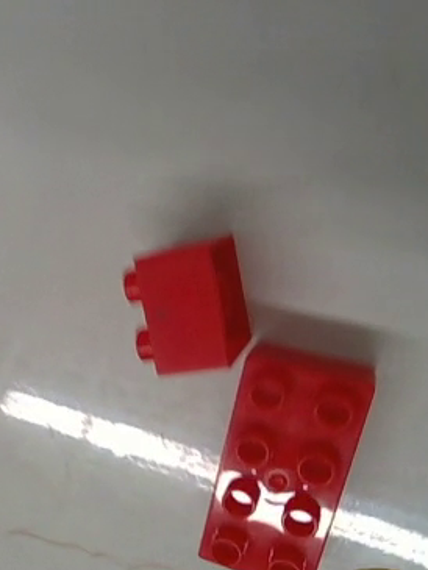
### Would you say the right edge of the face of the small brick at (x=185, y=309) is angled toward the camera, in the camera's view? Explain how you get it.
Normal (right, down, forward): x=-0.26, y=0.13, z=-0.96
Result: Yes.

